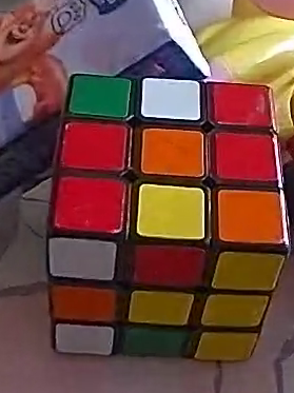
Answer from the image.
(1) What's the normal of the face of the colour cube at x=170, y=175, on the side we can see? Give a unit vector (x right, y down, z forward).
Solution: [0.06, -0.61, -0.79]
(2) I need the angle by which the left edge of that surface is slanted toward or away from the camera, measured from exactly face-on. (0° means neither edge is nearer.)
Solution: toward the camera by 6°
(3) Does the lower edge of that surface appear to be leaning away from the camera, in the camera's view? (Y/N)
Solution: N
